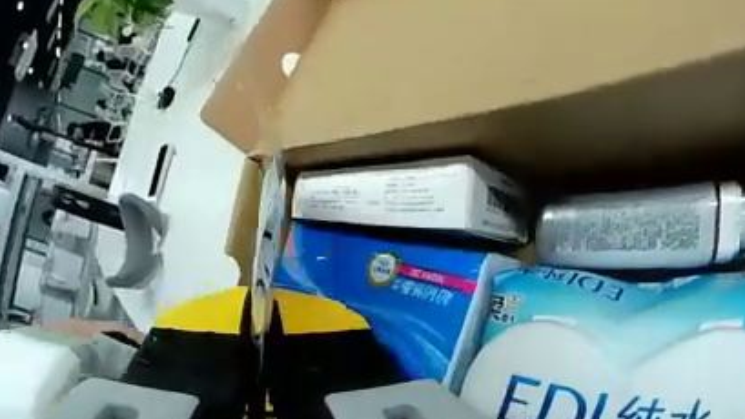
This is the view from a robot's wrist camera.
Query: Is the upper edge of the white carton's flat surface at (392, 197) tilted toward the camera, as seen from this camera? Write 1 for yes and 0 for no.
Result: 0
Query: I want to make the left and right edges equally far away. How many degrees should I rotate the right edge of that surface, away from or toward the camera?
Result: turn it away from the camera by 42°
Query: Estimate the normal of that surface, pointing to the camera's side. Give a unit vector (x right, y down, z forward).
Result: [-0.69, -0.14, -0.71]
